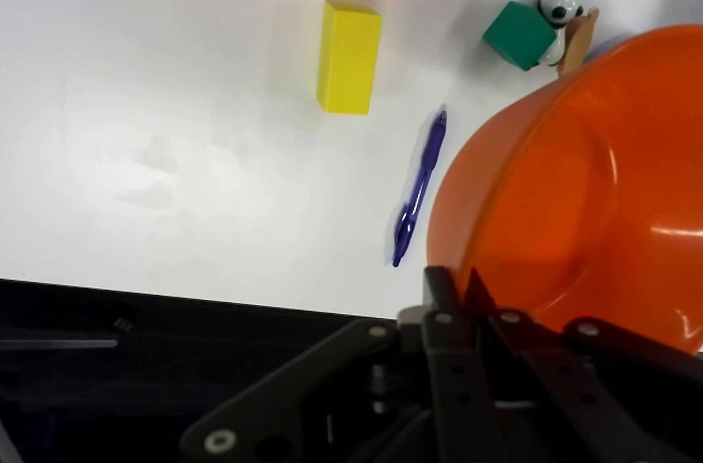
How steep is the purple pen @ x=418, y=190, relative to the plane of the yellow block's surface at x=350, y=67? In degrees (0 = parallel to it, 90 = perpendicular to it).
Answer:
5°
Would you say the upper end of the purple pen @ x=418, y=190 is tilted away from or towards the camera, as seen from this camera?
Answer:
towards
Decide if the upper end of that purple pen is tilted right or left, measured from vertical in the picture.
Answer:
right
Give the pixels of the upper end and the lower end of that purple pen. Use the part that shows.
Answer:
x=445, y=110 and x=392, y=266
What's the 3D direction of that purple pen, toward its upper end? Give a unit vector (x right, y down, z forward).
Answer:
x=0.22, y=-0.83, z=-0.52
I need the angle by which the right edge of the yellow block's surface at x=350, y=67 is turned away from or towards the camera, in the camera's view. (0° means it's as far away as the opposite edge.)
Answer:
12° away
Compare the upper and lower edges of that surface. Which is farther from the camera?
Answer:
lower
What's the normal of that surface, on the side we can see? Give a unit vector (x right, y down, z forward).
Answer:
x=0.21, y=0.63, z=-0.75
